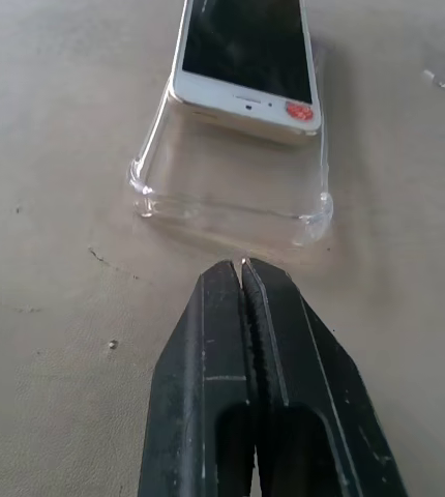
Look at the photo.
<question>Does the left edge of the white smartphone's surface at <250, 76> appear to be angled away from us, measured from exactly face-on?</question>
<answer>No</answer>
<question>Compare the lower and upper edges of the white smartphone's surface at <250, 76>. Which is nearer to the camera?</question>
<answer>The lower edge</answer>
